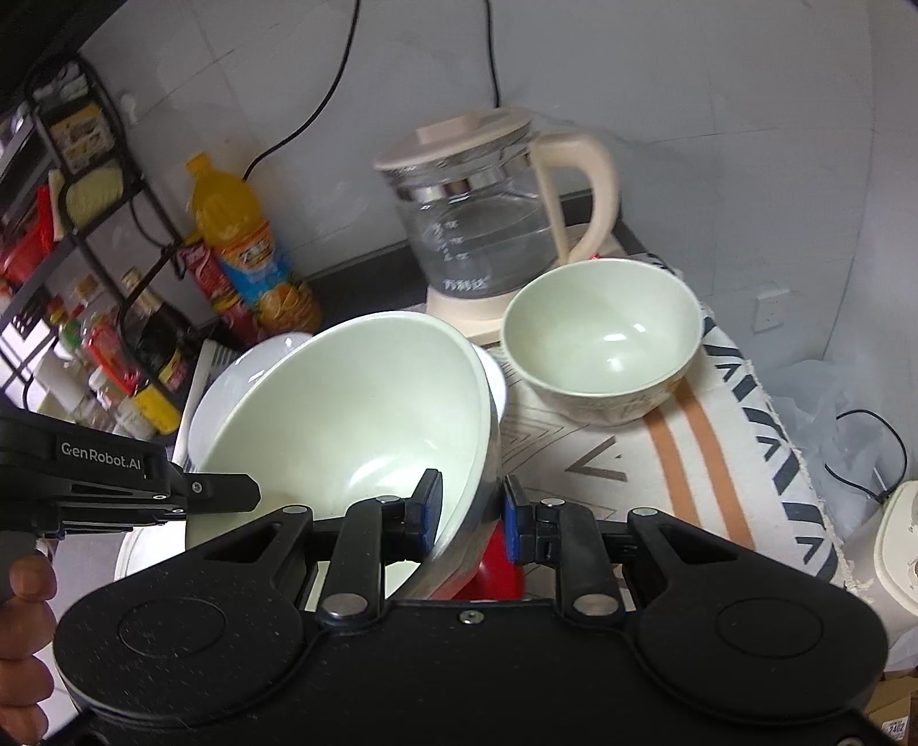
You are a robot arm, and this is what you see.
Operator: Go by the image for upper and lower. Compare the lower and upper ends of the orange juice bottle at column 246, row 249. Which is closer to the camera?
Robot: Upper.
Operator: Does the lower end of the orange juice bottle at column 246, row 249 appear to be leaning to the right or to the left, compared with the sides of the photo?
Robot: Right.
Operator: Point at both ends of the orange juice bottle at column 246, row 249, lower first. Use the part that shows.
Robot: column 302, row 340 and column 195, row 155
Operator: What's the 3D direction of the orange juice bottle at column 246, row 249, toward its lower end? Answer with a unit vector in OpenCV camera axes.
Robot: (0.32, 0.72, 0.61)
